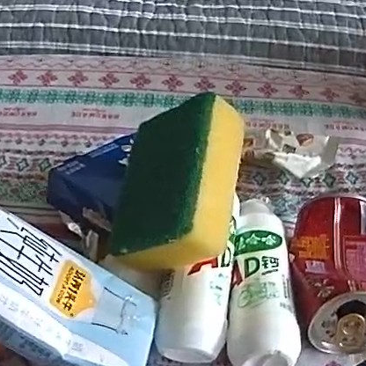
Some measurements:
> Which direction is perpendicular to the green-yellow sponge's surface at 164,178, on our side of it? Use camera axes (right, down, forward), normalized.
x=-0.67, y=-0.46, z=-0.59
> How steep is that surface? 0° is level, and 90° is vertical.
45°.
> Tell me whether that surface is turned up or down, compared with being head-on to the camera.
Up.
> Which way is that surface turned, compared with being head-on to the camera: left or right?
Left.
